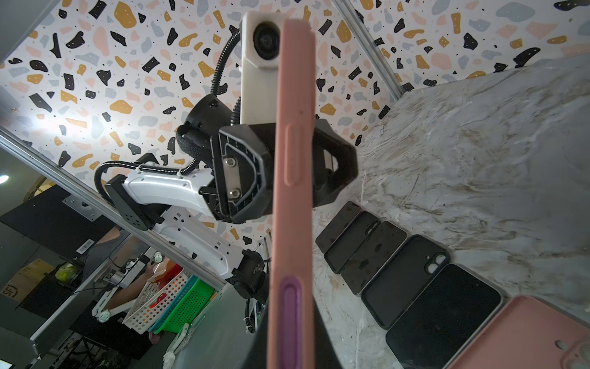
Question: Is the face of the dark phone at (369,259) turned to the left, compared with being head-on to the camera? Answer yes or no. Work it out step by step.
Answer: Normal (right, down, forward): x=-0.69, y=-0.64, z=-0.33
Result: yes

